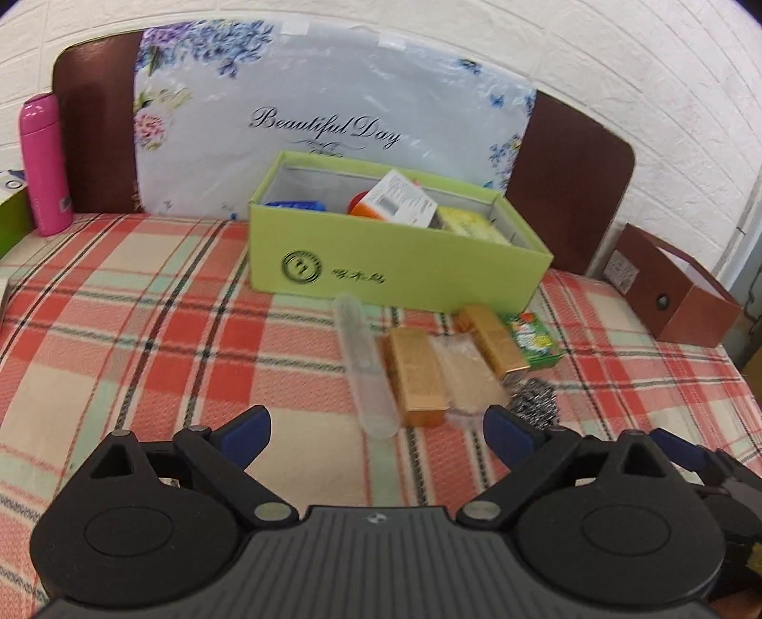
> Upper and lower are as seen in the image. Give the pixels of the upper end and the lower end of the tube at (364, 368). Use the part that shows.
(344, 296) and (385, 439)
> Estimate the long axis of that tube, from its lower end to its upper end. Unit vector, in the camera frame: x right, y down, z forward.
(-0.25, -0.68, 0.69)
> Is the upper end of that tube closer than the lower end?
no
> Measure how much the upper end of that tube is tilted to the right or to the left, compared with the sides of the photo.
16 deg to the left
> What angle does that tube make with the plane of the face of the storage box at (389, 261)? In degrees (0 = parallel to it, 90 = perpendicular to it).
79 deg
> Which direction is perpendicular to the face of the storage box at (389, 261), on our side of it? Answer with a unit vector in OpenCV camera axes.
(0.07, 0.67, -0.74)
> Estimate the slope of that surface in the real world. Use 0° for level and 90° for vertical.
90 deg
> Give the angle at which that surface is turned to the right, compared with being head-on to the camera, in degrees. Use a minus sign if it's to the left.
6
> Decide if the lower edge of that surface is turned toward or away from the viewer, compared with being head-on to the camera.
away from the viewer
